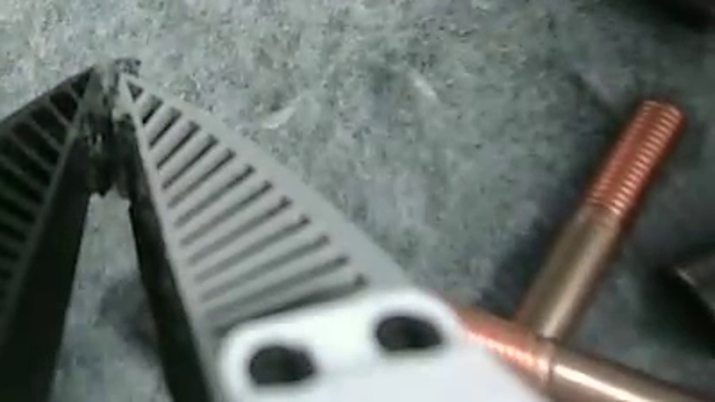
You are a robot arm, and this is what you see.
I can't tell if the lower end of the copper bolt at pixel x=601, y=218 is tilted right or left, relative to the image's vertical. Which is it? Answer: left
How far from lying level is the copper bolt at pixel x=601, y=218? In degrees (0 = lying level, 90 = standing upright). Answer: 3°
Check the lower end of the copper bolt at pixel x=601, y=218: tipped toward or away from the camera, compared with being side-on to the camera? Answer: toward
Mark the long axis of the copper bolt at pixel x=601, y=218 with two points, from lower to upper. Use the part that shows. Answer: x=536, y=334 and x=666, y=102
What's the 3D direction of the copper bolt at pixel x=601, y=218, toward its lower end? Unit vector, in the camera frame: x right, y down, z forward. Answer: (-0.56, 0.79, -0.25)
